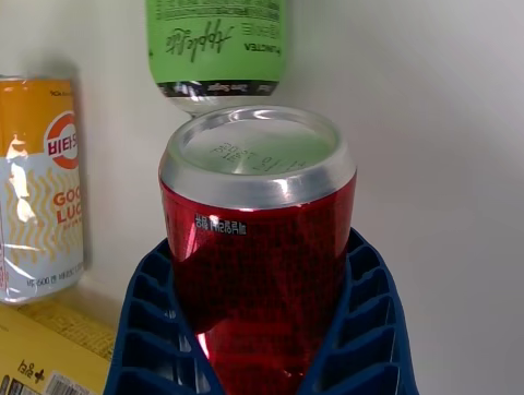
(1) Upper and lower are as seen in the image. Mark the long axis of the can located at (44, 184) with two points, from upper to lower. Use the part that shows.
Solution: (38, 78) and (50, 296)
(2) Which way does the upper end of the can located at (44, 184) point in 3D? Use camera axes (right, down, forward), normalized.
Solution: x=-0.04, y=-0.97, z=-0.23
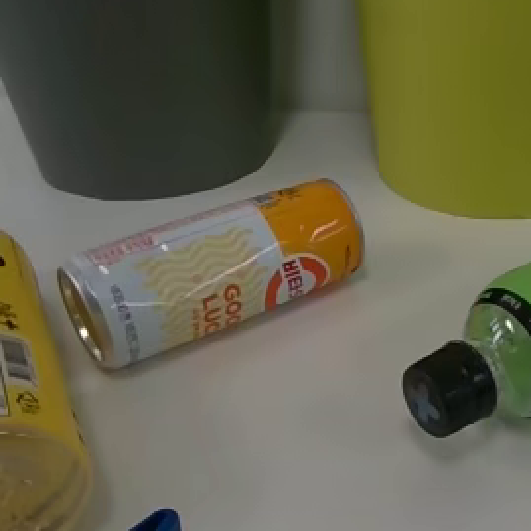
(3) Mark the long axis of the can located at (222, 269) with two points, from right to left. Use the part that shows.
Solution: (356, 215) and (75, 327)
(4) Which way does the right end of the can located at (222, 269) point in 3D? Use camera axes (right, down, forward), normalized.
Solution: x=0.85, y=-0.36, z=0.38
